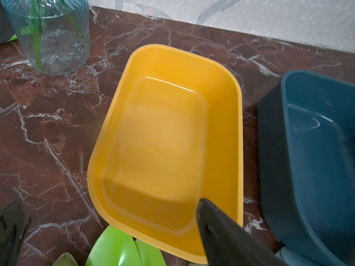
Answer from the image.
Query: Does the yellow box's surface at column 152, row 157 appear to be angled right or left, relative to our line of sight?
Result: Right
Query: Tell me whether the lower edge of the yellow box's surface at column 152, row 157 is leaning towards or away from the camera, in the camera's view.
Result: Towards
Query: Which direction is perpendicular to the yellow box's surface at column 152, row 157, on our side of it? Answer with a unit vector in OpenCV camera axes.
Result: [0.37, -0.37, -0.85]
